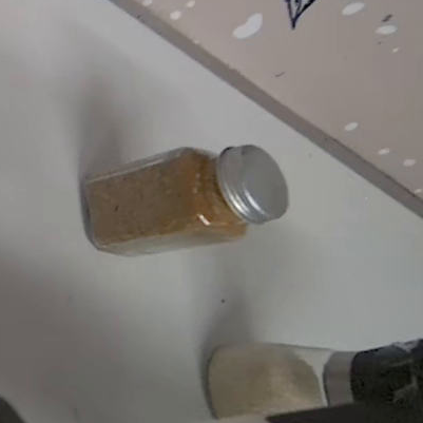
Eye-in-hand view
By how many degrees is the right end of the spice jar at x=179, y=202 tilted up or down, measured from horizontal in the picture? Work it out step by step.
Ends: right x=284, y=179; left x=85, y=222
Result: 12 degrees up
